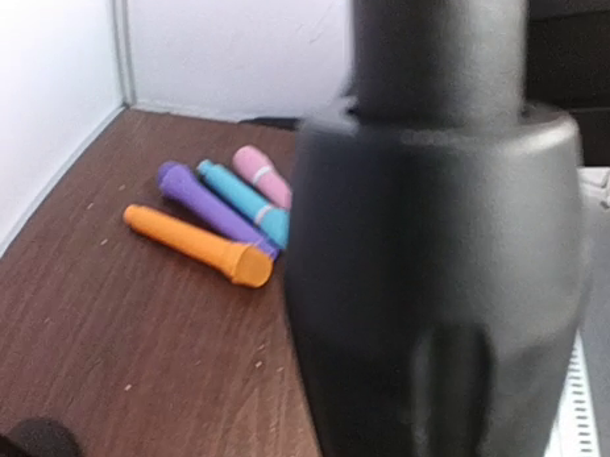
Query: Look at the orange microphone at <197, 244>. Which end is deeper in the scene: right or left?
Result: left
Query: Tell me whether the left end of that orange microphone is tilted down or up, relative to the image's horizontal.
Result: up
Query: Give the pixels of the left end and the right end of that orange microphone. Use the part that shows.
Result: <124, 211> and <270, 275>
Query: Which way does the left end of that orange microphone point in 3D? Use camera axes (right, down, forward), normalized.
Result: (-0.87, -0.32, 0.38)
